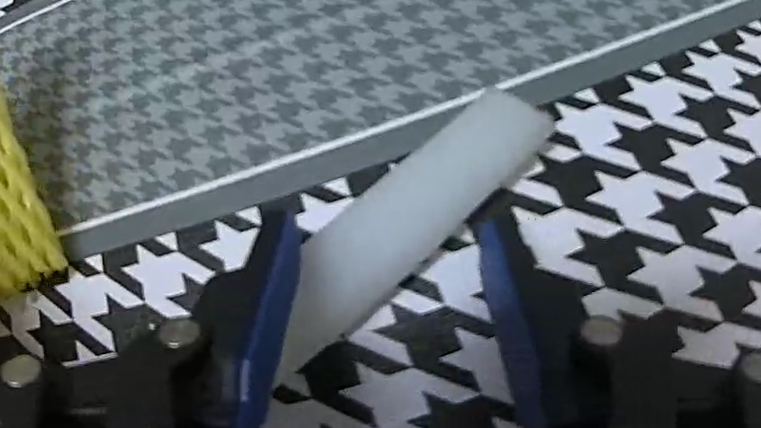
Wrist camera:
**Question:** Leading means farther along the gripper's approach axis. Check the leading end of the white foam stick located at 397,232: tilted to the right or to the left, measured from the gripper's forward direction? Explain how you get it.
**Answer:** Ends: upper 526,94; lower 262,364
Axis, lower to upper (right, down, forward): [0.69, -0.71, 0.15]
Fingers: [0.01, -0.47, 0.88]
Result: To the right.

